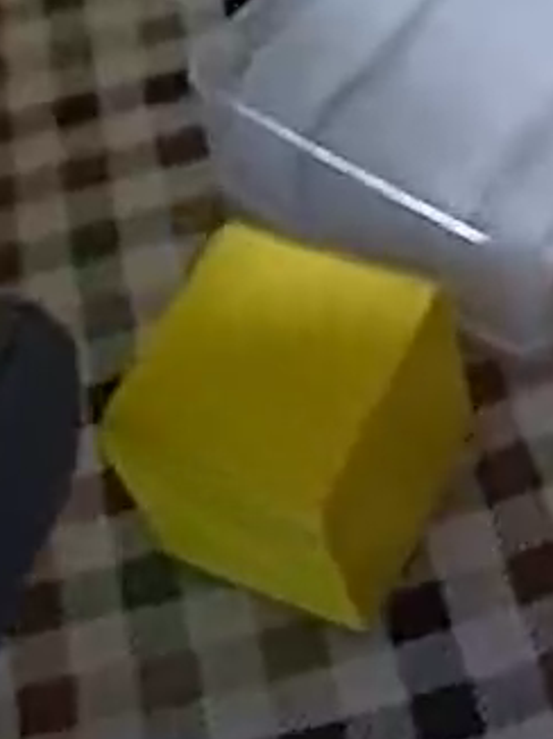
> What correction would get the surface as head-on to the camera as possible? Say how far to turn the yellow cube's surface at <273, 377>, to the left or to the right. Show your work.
Normal (right, down, forward): (-0.23, -0.49, -0.84)
Result: turn it right by 15 deg
